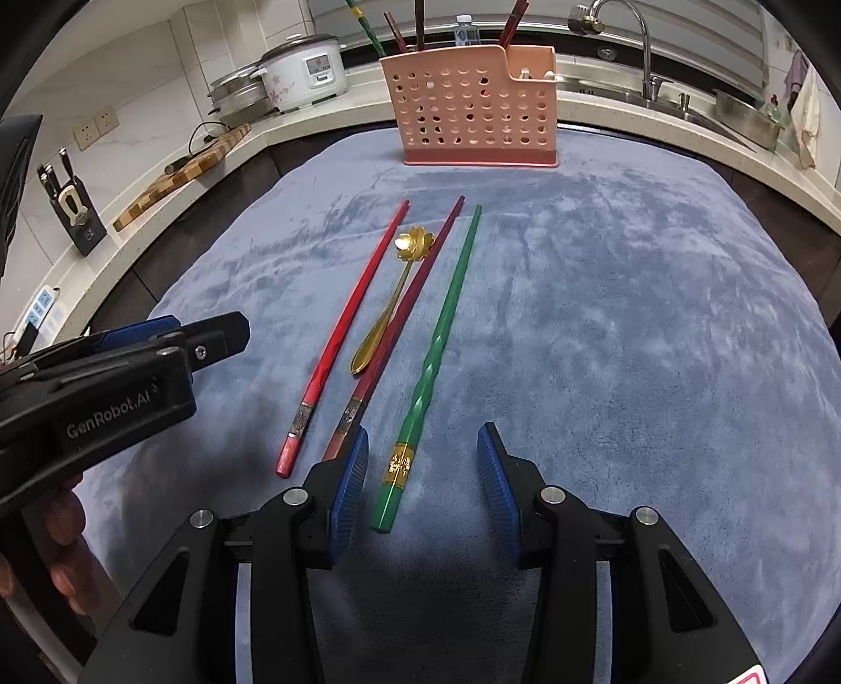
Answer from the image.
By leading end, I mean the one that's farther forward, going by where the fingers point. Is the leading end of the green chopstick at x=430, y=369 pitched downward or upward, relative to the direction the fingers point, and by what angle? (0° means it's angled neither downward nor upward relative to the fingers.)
Up by 41°.
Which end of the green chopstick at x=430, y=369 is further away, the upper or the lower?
Upper.
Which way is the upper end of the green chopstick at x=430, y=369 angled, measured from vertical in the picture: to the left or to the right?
Right.
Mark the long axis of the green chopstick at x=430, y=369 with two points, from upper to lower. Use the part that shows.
x=479, y=205 and x=378, y=532
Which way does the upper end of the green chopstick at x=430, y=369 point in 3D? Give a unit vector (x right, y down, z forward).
x=0.27, y=-0.78, z=0.56
